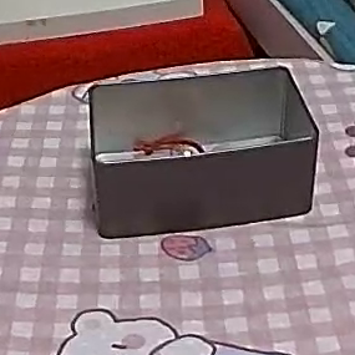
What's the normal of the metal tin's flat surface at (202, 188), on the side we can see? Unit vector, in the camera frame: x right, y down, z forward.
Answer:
[0.15, 0.62, -0.77]
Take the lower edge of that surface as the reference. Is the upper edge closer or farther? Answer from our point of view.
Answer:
Closer.
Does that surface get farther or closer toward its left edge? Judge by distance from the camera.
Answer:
Closer.
